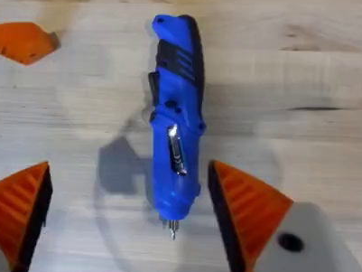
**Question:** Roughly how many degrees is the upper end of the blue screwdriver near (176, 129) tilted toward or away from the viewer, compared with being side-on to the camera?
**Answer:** 2 degrees away

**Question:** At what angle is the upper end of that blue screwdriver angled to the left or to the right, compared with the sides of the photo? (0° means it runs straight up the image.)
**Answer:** 1 degree right

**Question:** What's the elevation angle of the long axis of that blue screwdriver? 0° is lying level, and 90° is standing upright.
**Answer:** 3 degrees

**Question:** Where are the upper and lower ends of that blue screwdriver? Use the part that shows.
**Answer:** (179, 14) and (174, 239)

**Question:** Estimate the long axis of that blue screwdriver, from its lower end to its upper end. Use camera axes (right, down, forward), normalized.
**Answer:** [0.02, -1.00, 0.00]

